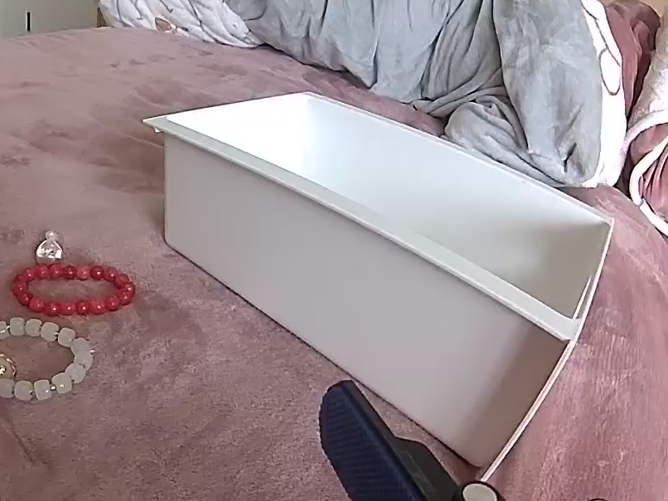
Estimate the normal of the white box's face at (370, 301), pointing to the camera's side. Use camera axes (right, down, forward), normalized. (-0.60, 0.37, -0.71)
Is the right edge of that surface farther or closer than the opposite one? Closer.
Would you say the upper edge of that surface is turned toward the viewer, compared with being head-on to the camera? Yes.
